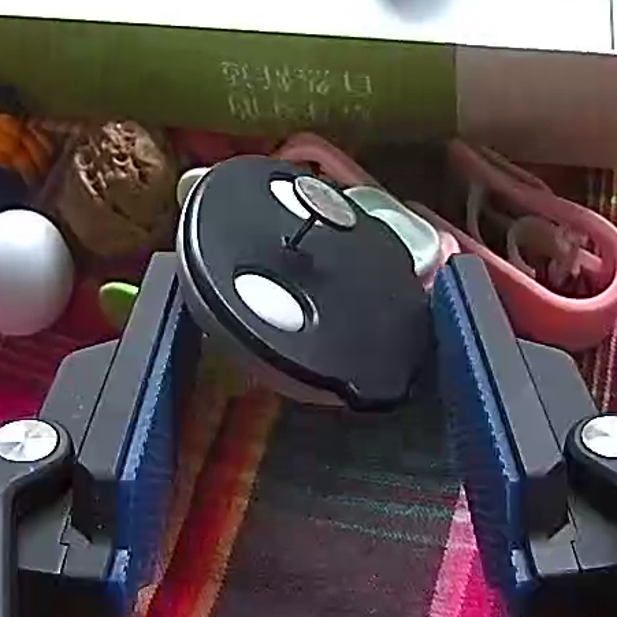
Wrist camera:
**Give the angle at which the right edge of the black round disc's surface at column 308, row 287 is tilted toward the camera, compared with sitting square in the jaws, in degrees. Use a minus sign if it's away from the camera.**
-28

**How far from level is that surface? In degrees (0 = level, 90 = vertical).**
38 degrees.

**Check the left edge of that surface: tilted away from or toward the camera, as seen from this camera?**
Toward.

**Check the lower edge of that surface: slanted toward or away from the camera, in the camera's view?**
Toward.

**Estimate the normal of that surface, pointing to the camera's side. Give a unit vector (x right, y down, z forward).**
x=0.47, y=-0.57, z=-0.67

